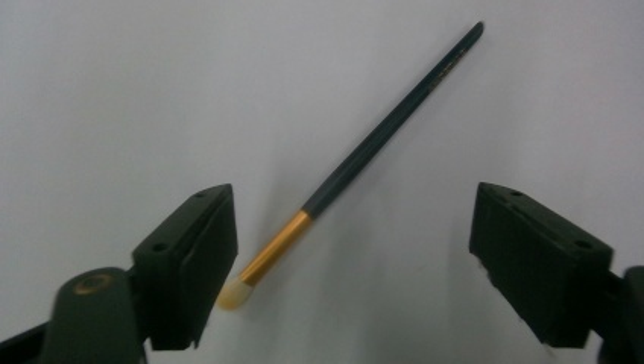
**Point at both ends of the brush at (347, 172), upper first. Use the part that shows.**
(484, 25) and (221, 307)

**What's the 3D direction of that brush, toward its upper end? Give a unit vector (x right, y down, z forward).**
[0.68, -0.73, 0.07]

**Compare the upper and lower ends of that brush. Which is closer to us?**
the lower end

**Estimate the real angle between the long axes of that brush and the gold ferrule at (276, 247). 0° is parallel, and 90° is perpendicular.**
4°

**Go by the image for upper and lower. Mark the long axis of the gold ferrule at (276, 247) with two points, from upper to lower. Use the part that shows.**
(307, 214) and (244, 282)

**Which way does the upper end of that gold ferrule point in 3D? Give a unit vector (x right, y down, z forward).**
[0.68, -0.74, 0.00]

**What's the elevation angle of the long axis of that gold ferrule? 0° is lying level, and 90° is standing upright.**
3°

